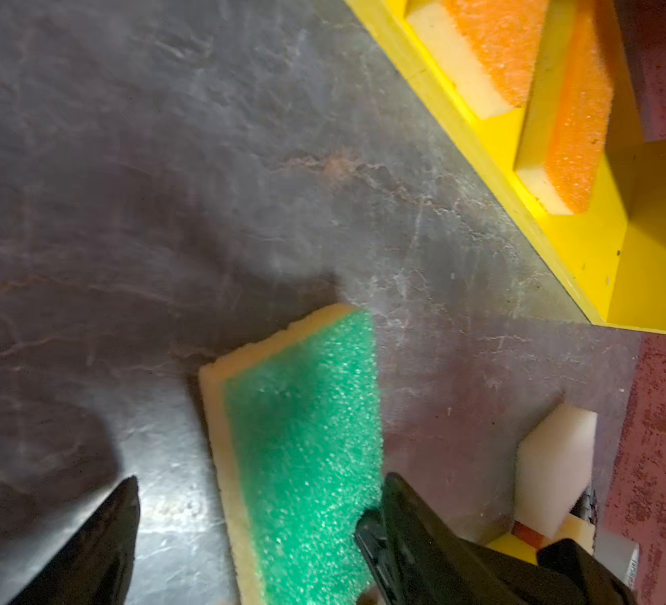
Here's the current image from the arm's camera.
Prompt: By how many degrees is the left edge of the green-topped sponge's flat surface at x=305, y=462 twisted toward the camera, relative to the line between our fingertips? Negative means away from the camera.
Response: 33

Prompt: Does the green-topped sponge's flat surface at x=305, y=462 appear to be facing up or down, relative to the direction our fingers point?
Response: Up

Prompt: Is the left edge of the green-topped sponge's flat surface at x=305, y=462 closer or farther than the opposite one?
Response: Closer

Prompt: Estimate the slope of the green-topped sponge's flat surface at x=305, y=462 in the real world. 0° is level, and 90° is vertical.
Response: 0°

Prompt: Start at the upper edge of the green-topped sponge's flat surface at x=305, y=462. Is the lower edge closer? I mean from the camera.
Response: No

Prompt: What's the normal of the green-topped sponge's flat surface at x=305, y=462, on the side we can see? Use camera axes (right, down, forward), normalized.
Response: x=0.72, y=0.11, z=-0.69

